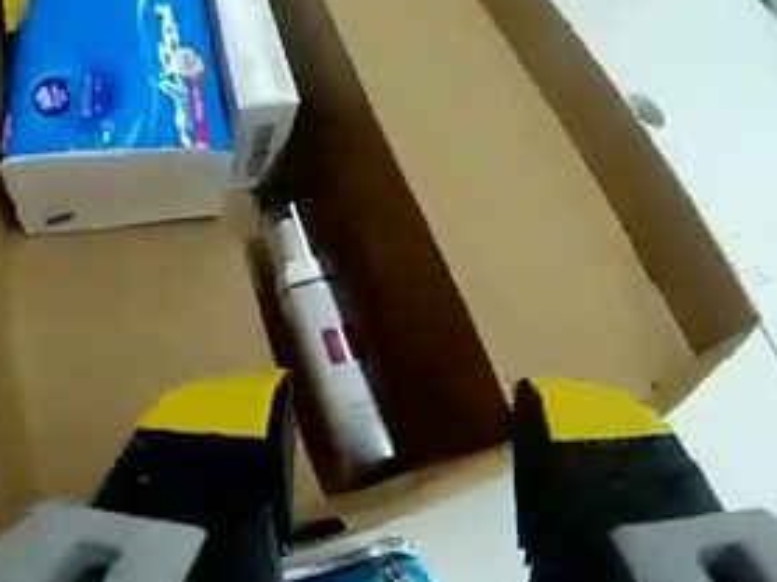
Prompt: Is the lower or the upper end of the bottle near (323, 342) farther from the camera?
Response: the upper end

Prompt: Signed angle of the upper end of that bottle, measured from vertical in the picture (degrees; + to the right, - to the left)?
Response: -20

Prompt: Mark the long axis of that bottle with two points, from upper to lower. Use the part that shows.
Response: (278, 209) and (372, 472)

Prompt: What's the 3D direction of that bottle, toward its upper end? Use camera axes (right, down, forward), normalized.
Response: [-0.35, -0.87, 0.35]

